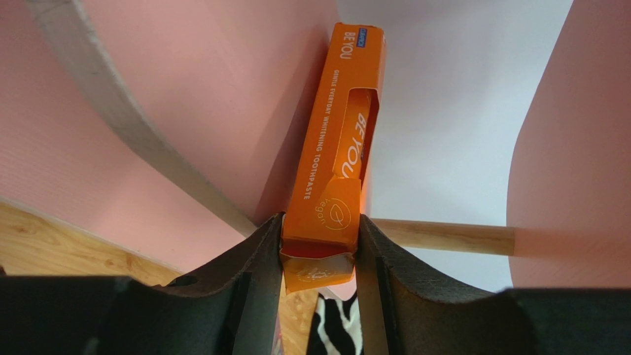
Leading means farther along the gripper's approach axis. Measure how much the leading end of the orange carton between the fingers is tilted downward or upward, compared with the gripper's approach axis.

10° up

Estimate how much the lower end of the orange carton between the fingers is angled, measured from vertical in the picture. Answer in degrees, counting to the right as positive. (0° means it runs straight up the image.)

-12

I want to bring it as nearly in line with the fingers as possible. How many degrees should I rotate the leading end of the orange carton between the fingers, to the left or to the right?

Turn it 11° left

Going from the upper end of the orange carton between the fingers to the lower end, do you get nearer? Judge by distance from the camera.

Yes

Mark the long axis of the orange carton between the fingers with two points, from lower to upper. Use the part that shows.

column 307, row 295 and column 363, row 24

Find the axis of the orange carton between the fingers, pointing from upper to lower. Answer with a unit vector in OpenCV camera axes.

x=-0.20, y=0.85, z=-0.50

